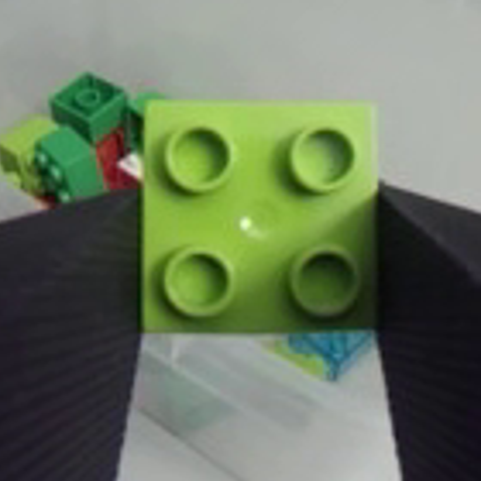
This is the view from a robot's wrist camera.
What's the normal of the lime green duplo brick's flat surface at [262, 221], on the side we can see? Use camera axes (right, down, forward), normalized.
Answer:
(-0.04, 0.18, -0.98)
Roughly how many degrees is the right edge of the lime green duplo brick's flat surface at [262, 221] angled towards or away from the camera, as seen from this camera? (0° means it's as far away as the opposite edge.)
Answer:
Towards by 1°
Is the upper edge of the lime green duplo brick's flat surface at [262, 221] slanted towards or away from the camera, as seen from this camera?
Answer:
Towards
